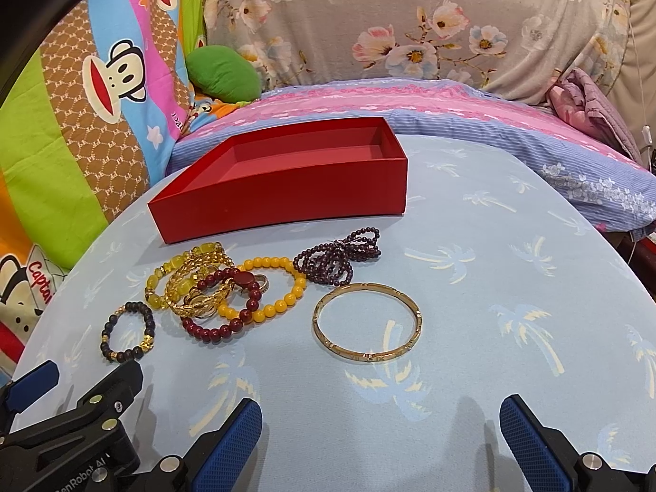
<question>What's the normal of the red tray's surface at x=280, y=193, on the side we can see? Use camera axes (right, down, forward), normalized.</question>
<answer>[-0.04, 0.60, -0.80]</answer>
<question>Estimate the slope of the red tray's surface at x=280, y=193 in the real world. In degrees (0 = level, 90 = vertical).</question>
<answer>88°</answer>
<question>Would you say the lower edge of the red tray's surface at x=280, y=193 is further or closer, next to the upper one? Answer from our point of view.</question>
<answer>Further</answer>
